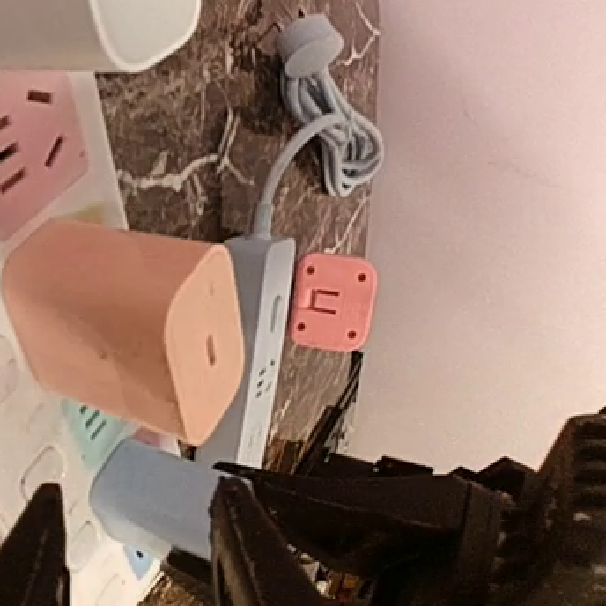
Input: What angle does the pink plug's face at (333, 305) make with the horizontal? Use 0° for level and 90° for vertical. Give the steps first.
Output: Normal (right, down, forward): x=-0.13, y=0.17, z=-0.98
Up: x=0.95, y=0.20, z=-0.26
Result: 81°
